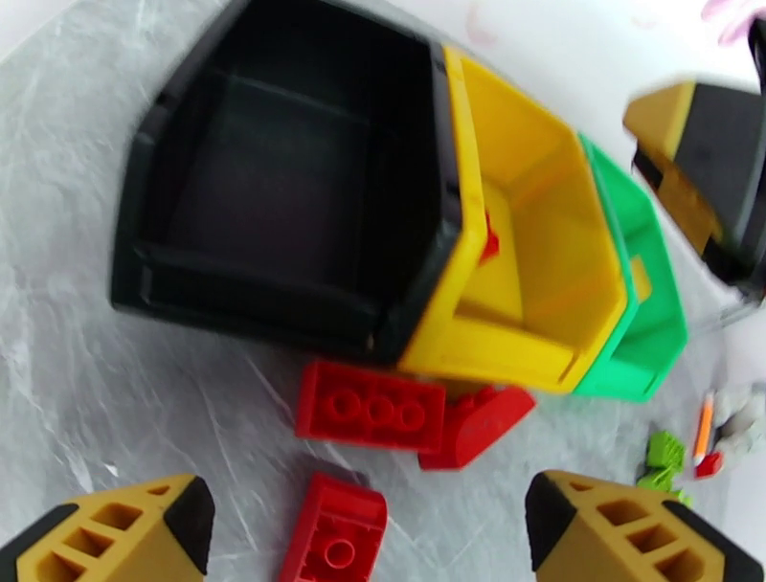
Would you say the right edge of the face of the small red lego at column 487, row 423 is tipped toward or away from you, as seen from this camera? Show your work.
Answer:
Normal (right, down, forward): [0.46, -0.35, -0.81]
Result: Away
